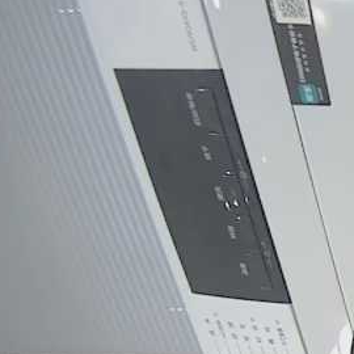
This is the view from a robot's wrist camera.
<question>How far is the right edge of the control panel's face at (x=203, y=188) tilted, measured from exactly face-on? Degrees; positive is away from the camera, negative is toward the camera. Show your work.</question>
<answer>Normal (right, down, forward): (-0.65, 0.30, -0.70)
Result: -41</answer>
